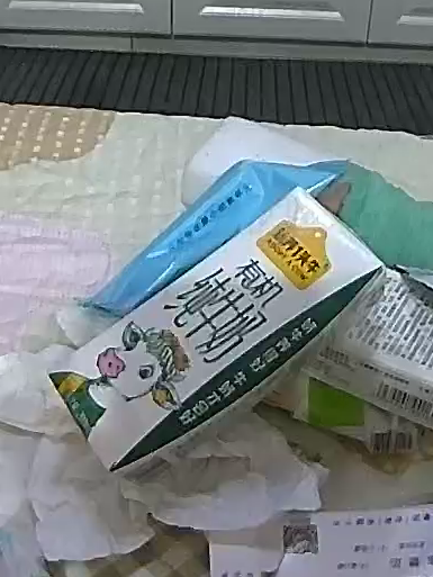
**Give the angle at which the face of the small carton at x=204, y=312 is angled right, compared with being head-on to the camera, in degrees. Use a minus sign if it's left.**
-14

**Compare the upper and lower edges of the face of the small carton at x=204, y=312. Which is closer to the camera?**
lower

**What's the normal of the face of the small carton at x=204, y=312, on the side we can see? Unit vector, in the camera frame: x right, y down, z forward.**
[-0.21, -0.39, -0.90]

